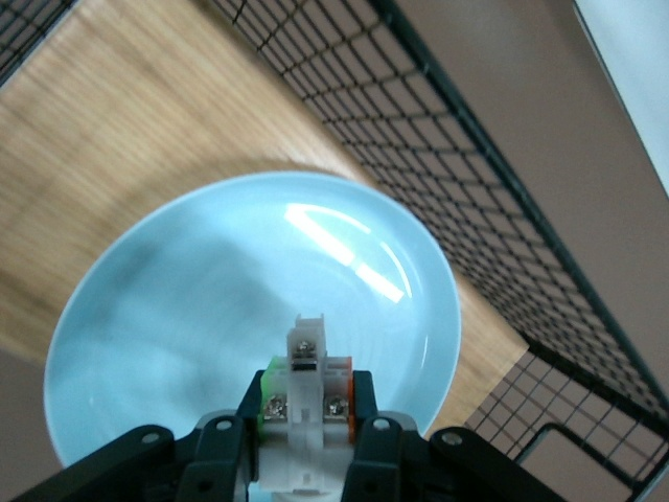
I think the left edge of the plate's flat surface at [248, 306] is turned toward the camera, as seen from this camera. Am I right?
Yes.
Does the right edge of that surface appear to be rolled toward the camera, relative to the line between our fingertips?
No.
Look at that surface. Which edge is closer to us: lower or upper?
Upper.
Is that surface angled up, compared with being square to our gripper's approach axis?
No.
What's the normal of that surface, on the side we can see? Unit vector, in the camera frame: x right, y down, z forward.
x=0.36, y=0.30, z=-0.88
